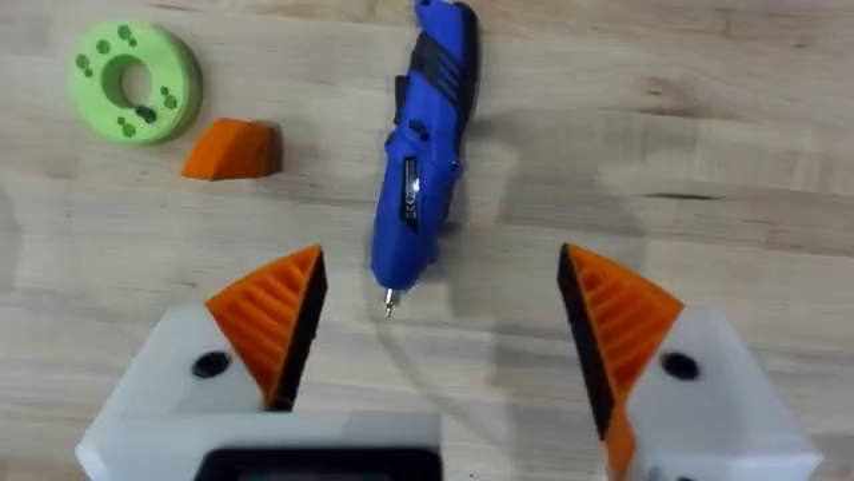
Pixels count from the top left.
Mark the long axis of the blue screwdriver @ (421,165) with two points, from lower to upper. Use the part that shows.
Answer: (389,316) and (456,1)
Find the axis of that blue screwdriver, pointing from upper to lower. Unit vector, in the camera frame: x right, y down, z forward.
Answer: x=-0.21, y=0.97, z=0.10
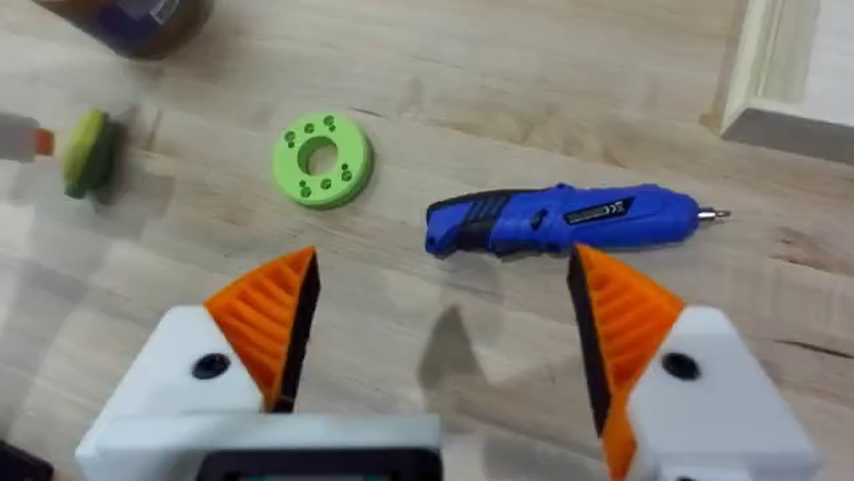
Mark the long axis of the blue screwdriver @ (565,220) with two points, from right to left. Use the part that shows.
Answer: (730,213) and (425,225)
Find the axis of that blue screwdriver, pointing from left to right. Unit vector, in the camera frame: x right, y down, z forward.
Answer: x=0.98, y=-0.03, z=-0.22
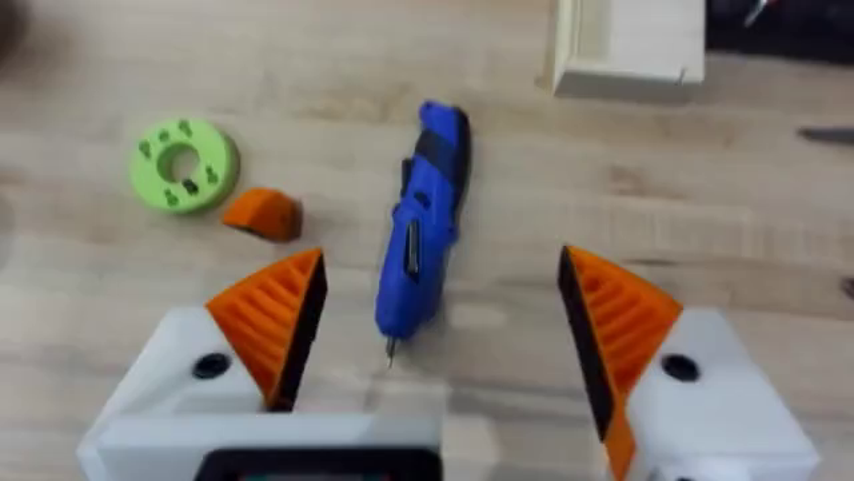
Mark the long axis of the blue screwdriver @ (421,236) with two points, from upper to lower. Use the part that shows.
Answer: (451,105) and (391,367)
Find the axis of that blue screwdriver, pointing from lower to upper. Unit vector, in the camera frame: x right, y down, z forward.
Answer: x=0.22, y=-0.96, z=0.19
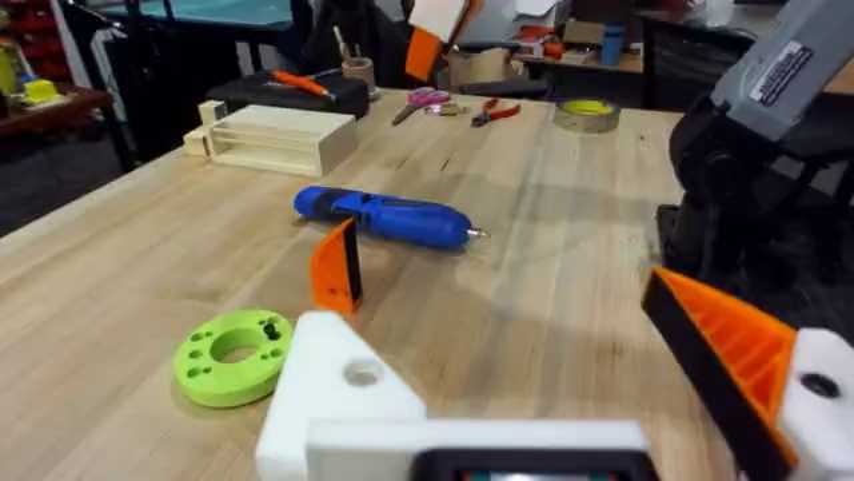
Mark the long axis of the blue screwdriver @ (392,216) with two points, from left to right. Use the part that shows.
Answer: (295,194) and (487,237)
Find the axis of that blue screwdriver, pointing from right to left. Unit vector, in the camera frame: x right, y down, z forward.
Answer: x=-0.90, y=-0.21, z=0.38
